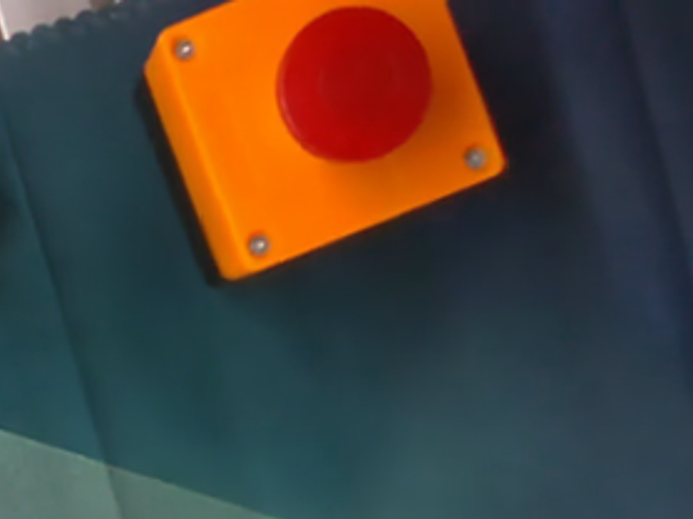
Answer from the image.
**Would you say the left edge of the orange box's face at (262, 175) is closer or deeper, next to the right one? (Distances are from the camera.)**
Closer

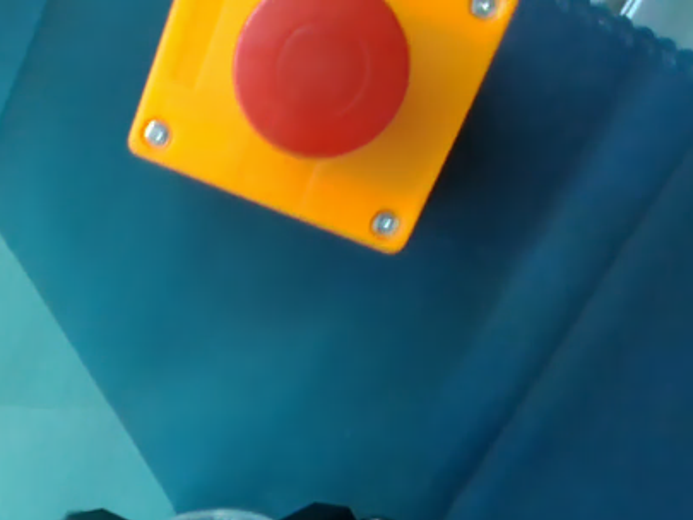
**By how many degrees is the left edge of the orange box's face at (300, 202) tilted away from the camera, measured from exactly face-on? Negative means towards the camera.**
-2

